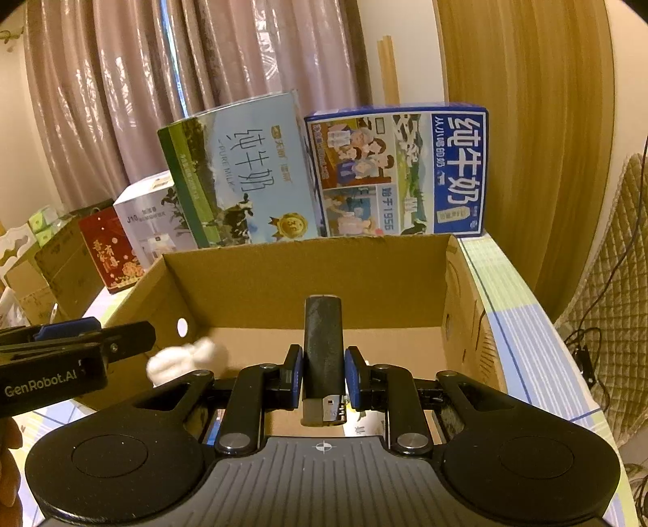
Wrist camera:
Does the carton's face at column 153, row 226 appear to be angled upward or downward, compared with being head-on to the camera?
downward
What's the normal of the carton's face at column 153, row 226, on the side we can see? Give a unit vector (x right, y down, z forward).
[0.02, 0.56, -0.83]
